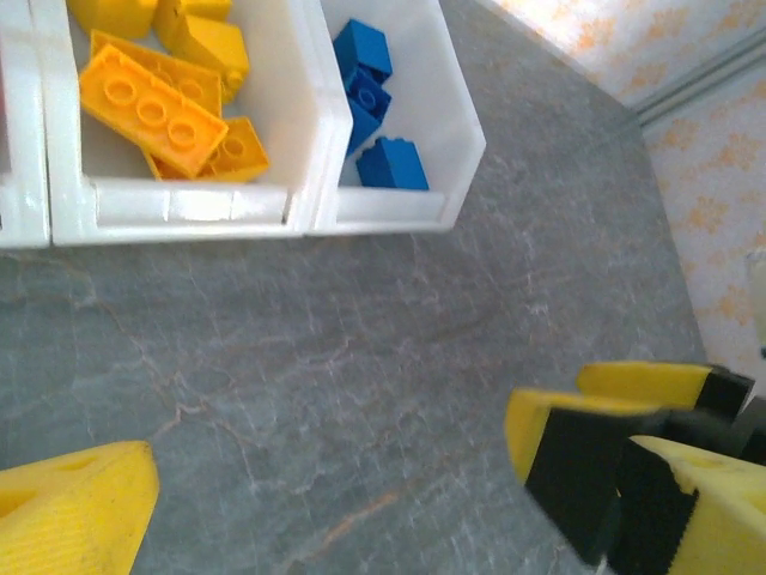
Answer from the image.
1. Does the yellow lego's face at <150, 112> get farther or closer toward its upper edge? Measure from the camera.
farther
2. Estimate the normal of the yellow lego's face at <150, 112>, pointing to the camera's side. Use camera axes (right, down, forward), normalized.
(0.43, -0.12, -0.90)
